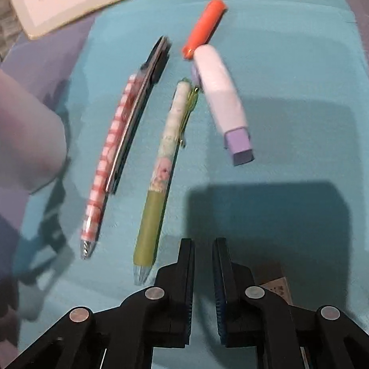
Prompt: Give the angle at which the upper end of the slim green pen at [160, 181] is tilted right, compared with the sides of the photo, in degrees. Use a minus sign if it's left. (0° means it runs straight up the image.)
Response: 14

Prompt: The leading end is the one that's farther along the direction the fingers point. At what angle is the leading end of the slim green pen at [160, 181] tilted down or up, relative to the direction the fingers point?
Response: 63° up

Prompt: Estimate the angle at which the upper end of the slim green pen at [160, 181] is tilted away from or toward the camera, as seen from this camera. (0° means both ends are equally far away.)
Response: 12° away

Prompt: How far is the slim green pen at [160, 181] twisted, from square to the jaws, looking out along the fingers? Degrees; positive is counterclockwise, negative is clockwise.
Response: -13

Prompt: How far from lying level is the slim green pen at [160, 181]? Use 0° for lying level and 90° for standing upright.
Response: 0°

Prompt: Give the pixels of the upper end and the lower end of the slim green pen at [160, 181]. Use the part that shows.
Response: [188, 79] and [137, 284]

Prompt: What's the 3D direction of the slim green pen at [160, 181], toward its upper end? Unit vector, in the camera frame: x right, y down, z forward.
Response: x=0.22, y=-0.96, z=0.18

